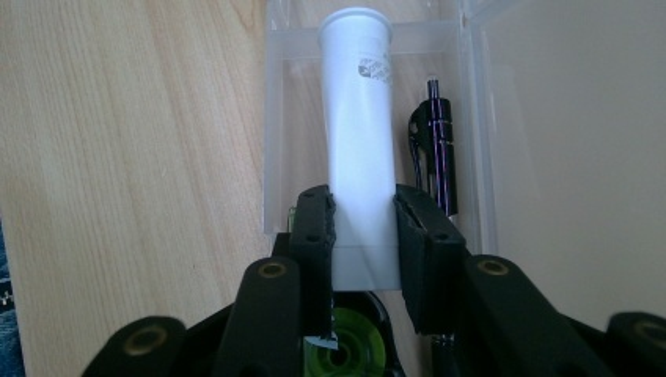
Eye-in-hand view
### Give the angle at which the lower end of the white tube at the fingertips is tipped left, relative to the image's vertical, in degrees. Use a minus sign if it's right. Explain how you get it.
Ends: lower (368, 289); upper (353, 7)
Result: -3

